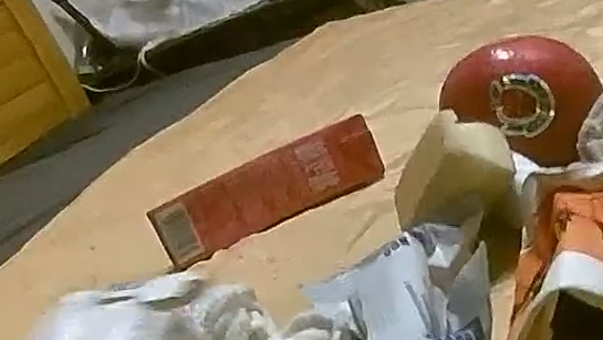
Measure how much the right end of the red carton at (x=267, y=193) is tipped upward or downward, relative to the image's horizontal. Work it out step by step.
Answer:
Ends: right (x=376, y=144); left (x=162, y=247)
Result: 26° upward.
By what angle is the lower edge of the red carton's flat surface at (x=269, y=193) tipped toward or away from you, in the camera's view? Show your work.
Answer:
Normal (right, down, forward): (0.05, 0.07, -1.00)
Result: 6° away from me.
